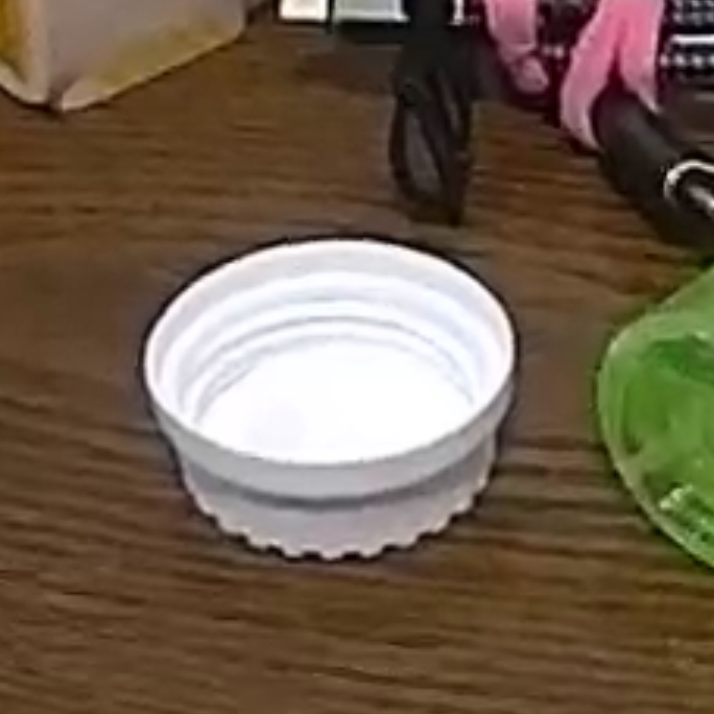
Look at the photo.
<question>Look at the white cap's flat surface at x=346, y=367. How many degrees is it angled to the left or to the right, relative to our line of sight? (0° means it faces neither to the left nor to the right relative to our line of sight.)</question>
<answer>left by 5 degrees</answer>
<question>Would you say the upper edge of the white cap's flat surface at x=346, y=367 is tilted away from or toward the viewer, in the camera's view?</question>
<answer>away</answer>
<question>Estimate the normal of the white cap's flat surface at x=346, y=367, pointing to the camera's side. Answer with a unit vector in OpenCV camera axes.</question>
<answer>x=-0.05, y=-0.79, z=-0.61</answer>
